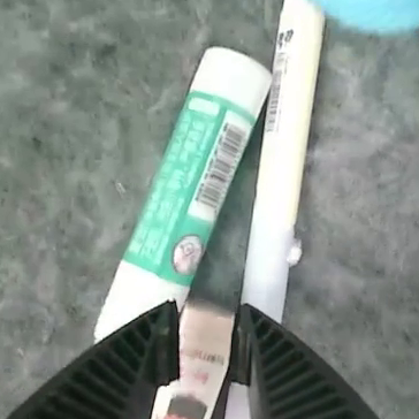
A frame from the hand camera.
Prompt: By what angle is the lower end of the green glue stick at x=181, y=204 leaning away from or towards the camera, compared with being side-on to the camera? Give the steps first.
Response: Ends: lower x=119, y=349; upper x=244, y=55
Axis, upper to lower (right, down, forward): (-0.39, 0.92, -0.07)
Result: 4° towards

